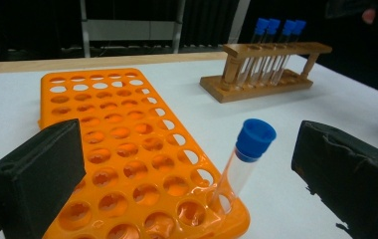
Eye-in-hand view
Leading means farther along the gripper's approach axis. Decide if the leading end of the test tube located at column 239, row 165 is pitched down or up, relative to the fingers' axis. Down.
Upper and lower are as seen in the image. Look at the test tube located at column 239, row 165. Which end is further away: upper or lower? Lower.
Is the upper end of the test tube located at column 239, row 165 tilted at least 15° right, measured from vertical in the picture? Yes.
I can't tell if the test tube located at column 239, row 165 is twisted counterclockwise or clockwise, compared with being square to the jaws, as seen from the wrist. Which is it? Clockwise.
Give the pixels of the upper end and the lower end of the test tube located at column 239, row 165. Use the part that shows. column 264, row 121 and column 214, row 210
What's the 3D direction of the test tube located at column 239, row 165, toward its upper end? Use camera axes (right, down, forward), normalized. x=0.19, y=-0.76, z=-0.62
